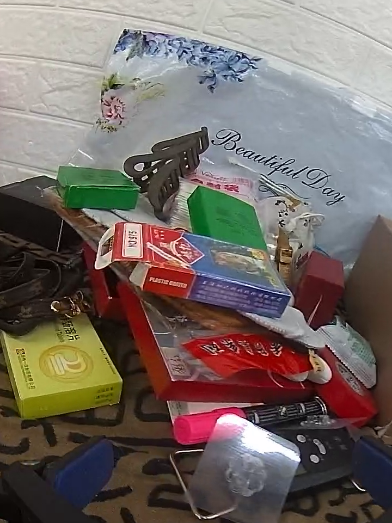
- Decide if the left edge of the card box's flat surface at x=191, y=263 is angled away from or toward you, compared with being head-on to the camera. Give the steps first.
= Normal (right, down, forward): x=0.30, y=-0.86, z=-0.41
Result: toward
